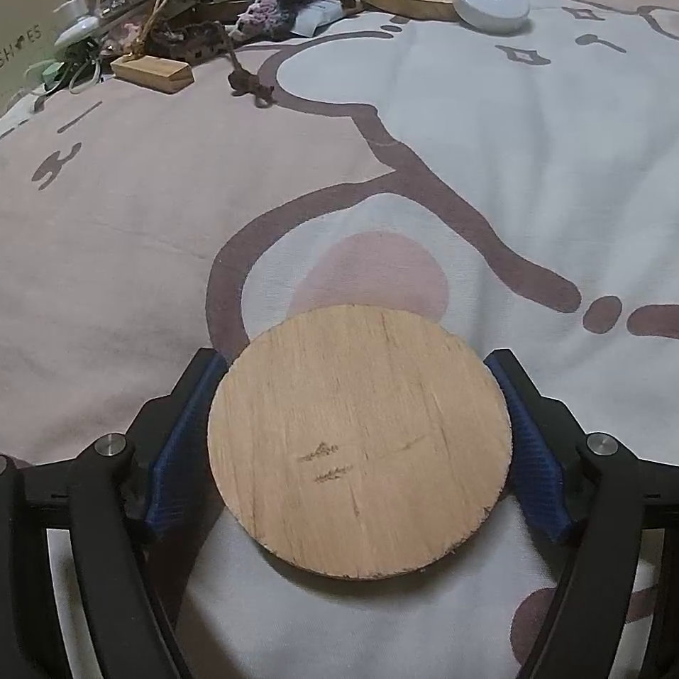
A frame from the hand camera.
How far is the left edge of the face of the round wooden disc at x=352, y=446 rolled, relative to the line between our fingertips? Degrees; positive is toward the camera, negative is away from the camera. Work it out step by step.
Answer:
Normal (right, down, forward): (-0.07, -0.48, -0.88)
Line between the fingertips: (1.00, 0.01, -0.04)
Result: -2
